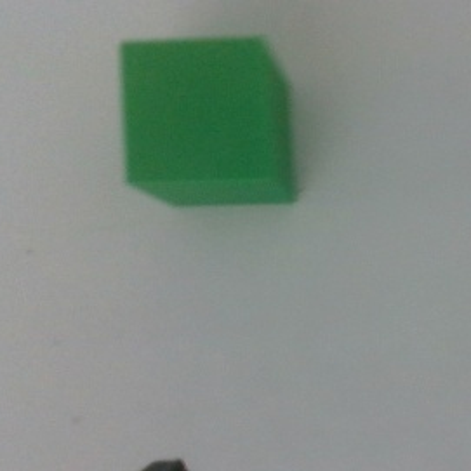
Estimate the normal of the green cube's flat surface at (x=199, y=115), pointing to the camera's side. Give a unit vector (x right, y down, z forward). x=-0.23, y=0.04, z=-0.97
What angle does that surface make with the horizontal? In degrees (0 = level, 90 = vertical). 10°
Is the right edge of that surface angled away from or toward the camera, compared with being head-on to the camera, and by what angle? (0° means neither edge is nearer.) Toward by 15°
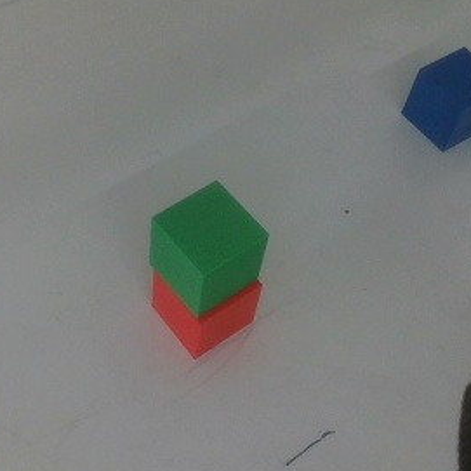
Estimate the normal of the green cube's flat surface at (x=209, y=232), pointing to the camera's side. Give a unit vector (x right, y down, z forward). x=0.10, y=-0.48, z=-0.87
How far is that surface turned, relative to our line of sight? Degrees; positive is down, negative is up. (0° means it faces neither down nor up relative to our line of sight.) -29
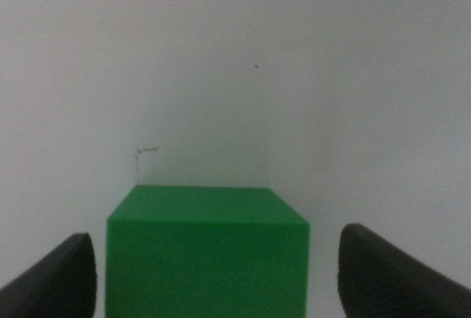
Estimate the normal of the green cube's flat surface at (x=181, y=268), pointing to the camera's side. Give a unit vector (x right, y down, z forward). x=0.13, y=-0.03, z=-0.99
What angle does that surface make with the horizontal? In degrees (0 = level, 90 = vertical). 5°
